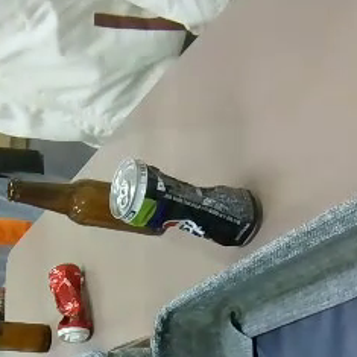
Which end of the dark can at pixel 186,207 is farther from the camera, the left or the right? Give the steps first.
Ends: left 111,191; right 260,224
Axis, right to left (right, down, forward): (-0.88, -0.21, -0.42)
Result: The right end
